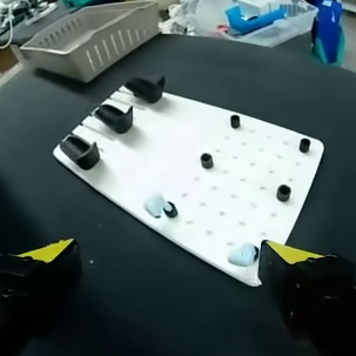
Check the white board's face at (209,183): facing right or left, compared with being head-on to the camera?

Left.

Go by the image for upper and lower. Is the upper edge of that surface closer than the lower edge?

No.

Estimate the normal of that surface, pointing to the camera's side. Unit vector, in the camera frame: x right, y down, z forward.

(-0.22, -0.54, -0.81)

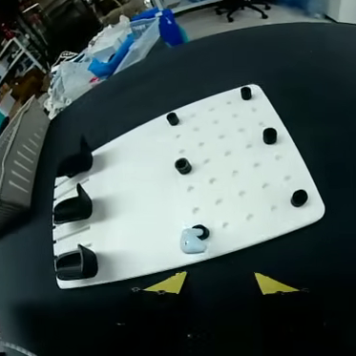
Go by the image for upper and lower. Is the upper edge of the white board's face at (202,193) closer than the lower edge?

No.

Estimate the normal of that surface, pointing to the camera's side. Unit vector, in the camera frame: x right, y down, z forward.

(-0.37, -0.38, -0.85)

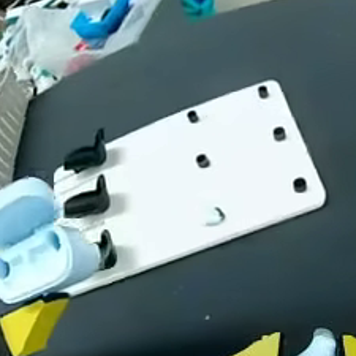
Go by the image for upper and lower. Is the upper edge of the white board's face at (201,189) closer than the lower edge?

No.

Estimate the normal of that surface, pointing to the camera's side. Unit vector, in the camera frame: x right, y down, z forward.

(-0.38, -0.43, -0.82)

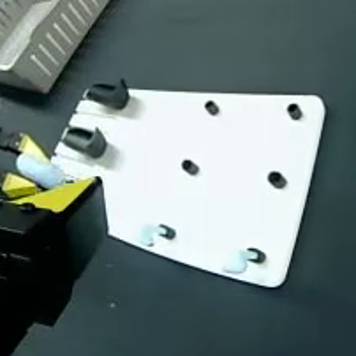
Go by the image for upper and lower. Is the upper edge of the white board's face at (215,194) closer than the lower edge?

No.

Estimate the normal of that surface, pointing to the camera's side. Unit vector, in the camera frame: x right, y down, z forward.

(-0.52, -0.36, -0.78)

